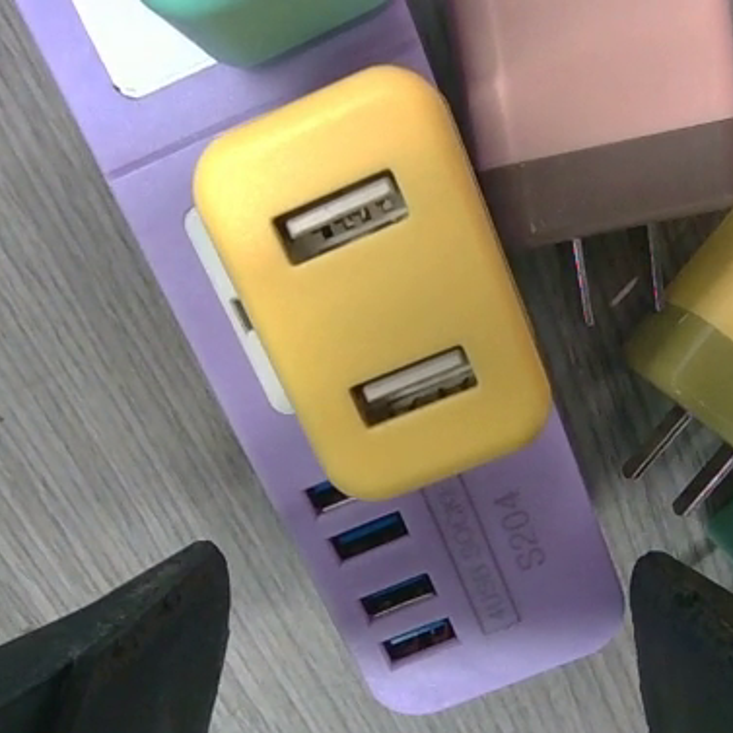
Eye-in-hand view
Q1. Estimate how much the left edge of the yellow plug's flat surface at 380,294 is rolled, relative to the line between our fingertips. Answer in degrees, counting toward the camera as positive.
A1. 2

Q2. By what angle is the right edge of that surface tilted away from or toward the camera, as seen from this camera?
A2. 2° toward

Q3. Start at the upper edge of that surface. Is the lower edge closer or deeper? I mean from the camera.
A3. deeper

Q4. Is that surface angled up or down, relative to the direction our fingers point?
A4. up

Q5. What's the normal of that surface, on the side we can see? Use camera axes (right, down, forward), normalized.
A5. [-0.05, 0.23, -0.97]

